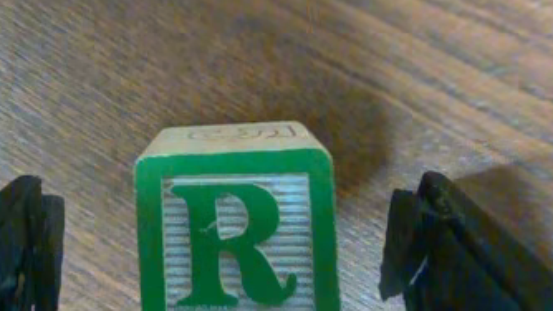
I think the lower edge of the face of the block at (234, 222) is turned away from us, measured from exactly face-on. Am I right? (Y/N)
Y
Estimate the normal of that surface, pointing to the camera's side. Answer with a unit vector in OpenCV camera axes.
[0.07, 0.18, -0.98]
